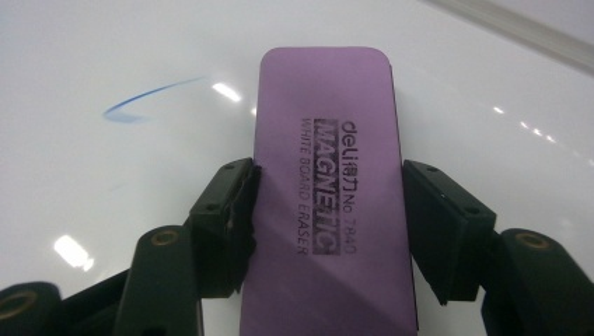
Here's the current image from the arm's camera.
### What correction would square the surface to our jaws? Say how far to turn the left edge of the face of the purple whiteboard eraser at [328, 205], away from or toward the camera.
Turn it toward the camera by 3 degrees

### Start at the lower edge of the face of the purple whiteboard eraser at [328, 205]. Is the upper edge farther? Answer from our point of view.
Yep

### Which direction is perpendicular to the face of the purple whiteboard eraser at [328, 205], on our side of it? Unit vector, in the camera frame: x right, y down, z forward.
(-0.04, -0.32, -0.95)

